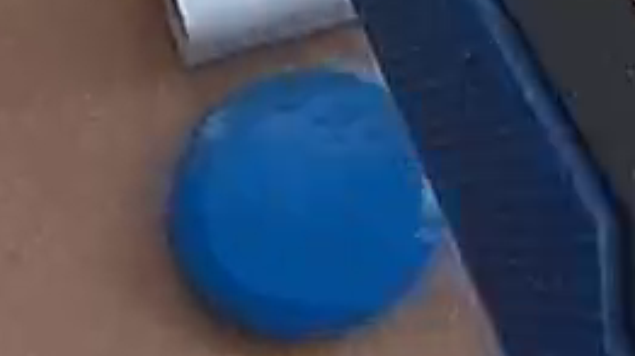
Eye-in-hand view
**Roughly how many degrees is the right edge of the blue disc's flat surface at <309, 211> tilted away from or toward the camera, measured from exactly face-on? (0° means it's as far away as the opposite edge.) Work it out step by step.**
Normal (right, down, forward): [0.13, -0.21, -0.97]
Result: away from the camera by 8 degrees

